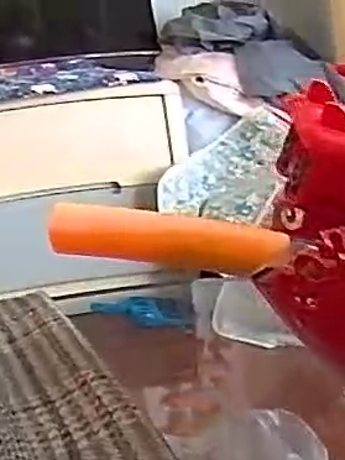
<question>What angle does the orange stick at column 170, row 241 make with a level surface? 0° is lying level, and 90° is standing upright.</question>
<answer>9 degrees</answer>
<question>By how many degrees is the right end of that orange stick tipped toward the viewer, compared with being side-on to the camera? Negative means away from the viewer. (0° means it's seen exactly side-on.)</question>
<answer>2</answer>
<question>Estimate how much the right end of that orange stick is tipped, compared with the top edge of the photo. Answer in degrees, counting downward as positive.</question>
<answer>8</answer>
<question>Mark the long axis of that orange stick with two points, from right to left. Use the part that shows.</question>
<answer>column 293, row 263 and column 46, row 229</answer>
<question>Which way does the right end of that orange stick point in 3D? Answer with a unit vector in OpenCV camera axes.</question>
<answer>[0.99, 0.10, -0.04]</answer>
